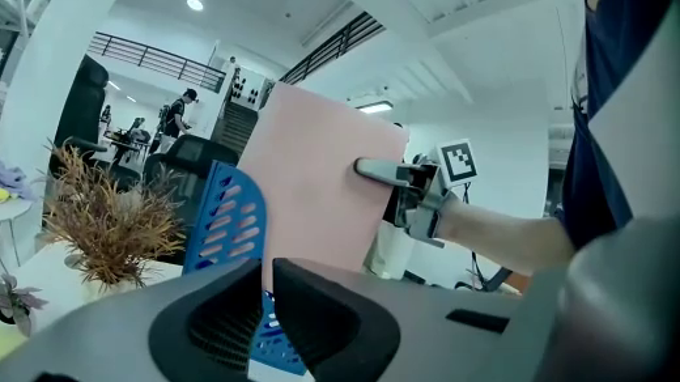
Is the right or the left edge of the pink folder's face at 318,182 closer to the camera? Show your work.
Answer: Normal (right, down, forward): x=0.31, y=0.00, z=-0.95
Result: Left
